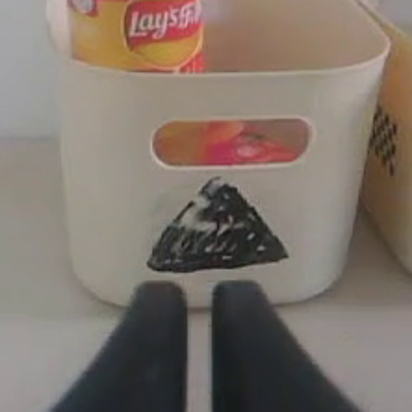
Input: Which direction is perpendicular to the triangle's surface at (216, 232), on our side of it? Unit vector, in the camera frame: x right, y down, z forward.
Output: x=0.11, y=0.56, z=-0.82
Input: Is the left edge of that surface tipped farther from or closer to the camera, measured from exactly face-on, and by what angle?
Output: closer by 9 degrees
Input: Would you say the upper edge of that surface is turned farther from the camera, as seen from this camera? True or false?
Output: false
